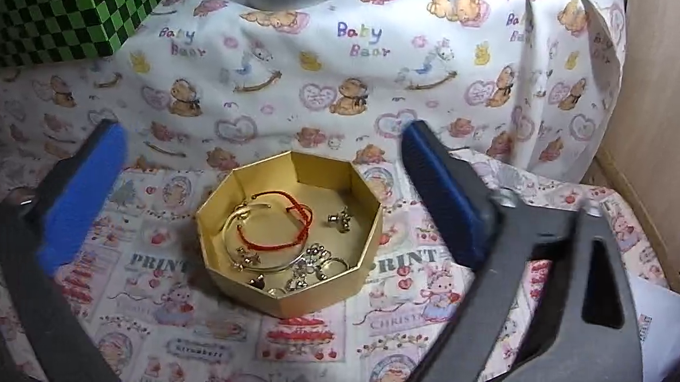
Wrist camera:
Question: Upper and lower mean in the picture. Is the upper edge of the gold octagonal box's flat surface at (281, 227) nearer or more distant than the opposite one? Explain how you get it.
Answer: Normal (right, down, forward): (-0.05, -0.64, -0.76)
Result: More distant

